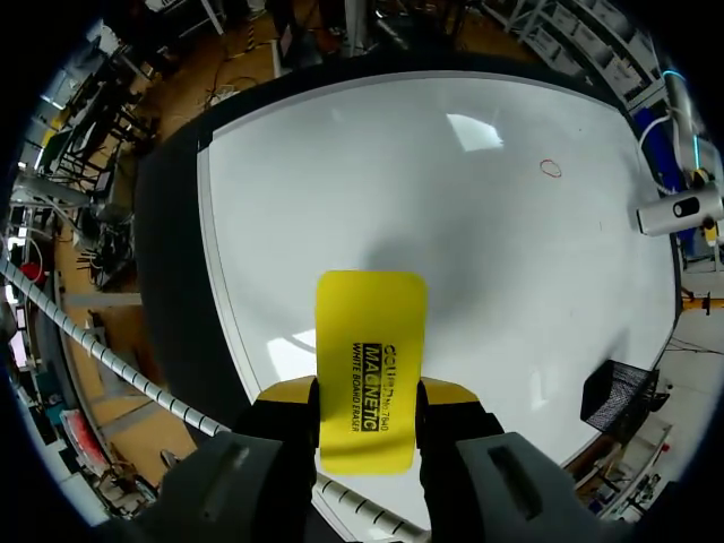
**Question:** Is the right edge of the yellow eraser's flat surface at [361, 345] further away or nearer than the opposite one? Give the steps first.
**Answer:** Normal (right, down, forward): [0.15, -0.15, -0.98]
Result: Further away

